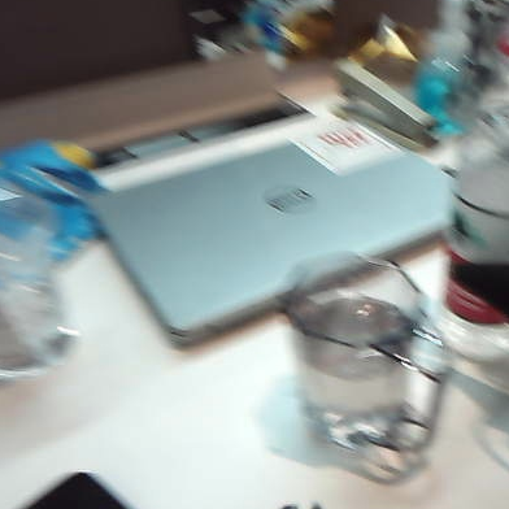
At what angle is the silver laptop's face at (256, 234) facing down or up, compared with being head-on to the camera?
up by 55 degrees
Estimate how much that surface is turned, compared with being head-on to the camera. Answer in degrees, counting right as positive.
-9
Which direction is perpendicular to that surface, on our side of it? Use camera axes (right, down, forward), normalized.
x=-0.10, y=-0.80, z=-0.59
